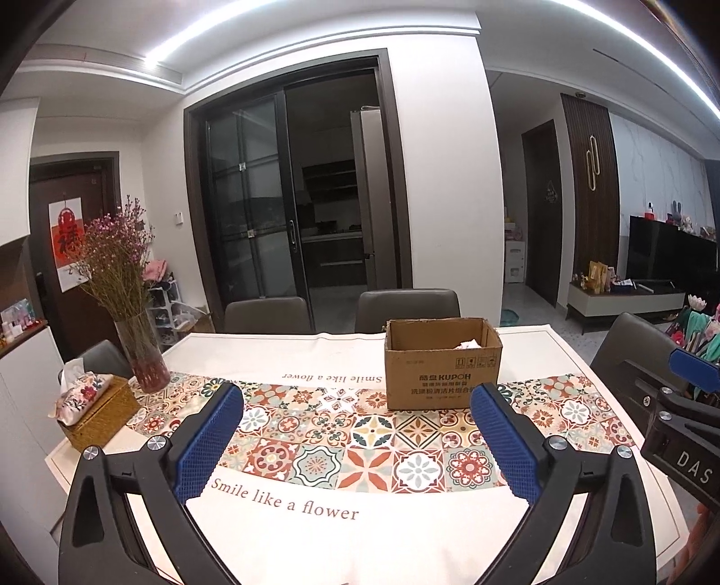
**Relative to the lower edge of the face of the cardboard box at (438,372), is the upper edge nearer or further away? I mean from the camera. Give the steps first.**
Normal (right, down, forward): [-0.17, 0.32, -0.93]
Result: Nearer.

